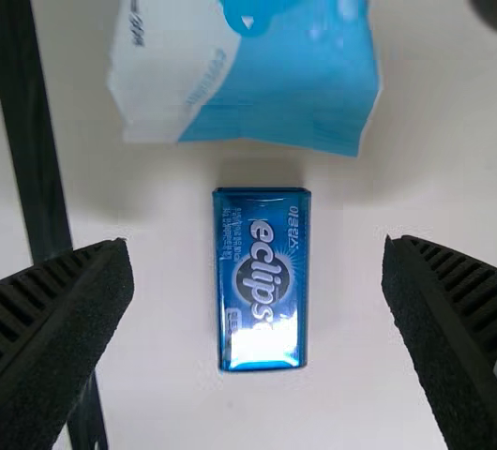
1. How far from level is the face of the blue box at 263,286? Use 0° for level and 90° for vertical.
3°.
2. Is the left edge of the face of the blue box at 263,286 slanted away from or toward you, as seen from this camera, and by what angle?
2° toward.
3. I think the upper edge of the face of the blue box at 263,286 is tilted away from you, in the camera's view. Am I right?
No.
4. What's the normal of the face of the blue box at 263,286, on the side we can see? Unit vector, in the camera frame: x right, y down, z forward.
[-0.01, 0.17, -0.98]
